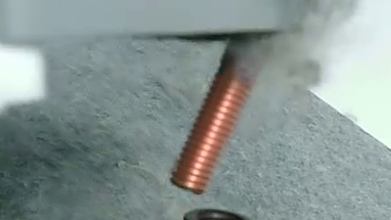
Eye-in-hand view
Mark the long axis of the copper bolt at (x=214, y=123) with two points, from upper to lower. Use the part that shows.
(x=243, y=57) and (x=185, y=189)

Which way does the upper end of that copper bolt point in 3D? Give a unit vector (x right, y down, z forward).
(0.41, -0.91, 0.09)

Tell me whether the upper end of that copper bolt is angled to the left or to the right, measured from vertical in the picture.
Right.

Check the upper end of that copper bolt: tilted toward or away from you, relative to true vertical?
Away.

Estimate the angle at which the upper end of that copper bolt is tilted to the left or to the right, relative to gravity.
0°.

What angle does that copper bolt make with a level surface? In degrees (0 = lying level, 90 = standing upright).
53°.

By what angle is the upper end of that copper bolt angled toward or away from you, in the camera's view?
Away by 5°.

